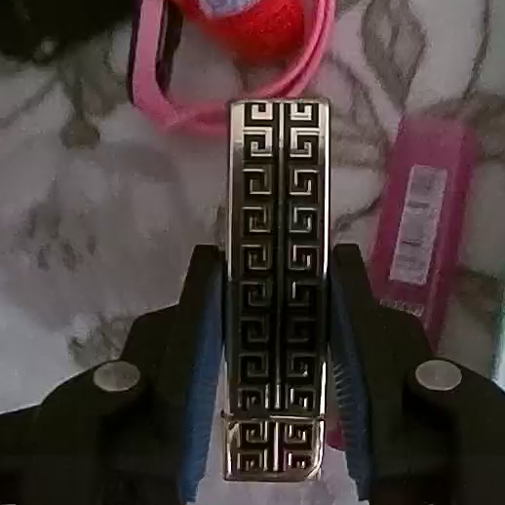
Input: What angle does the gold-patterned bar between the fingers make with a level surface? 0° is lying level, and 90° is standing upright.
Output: 8 degrees
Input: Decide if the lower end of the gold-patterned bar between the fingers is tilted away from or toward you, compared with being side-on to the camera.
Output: away
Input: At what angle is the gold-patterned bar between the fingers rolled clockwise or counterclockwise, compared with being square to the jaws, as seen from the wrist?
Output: 0 degrees
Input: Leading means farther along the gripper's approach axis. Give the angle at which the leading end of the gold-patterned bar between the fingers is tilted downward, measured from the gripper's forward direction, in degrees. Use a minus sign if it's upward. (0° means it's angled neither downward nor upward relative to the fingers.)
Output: -66
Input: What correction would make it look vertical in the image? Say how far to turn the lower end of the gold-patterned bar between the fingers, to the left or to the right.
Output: 0 degrees
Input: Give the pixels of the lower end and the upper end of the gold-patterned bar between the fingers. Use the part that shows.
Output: (278,481) and (279,99)
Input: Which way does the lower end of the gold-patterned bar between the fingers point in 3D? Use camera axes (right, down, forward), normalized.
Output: [0.00, 1.00, 0.08]
